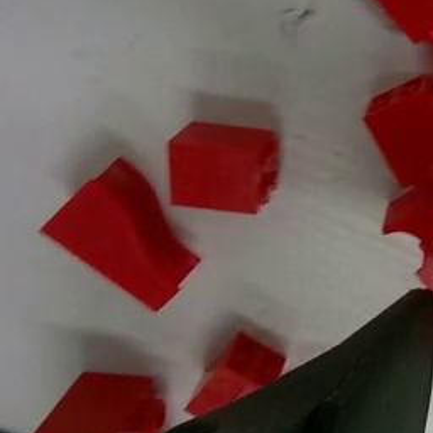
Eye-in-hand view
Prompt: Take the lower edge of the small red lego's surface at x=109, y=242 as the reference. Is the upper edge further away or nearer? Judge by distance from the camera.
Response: Nearer.

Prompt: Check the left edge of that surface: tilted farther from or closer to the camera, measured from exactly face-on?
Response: Farther.

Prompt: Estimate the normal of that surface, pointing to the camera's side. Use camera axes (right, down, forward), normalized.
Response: [-0.28, 0.37, -0.89]

